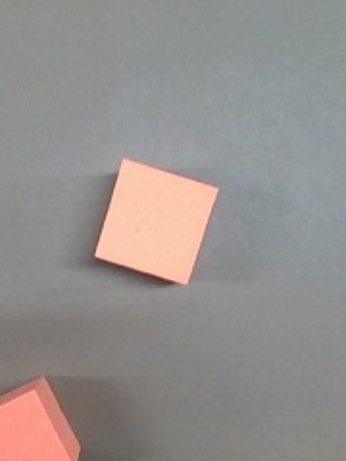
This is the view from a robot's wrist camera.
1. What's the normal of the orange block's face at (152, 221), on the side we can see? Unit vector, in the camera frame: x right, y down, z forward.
(0.04, -0.02, -1.00)
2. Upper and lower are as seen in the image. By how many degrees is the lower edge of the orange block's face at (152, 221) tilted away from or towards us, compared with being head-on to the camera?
2° towards us
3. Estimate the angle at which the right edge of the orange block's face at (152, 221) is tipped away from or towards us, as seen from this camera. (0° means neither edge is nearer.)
1° away from us
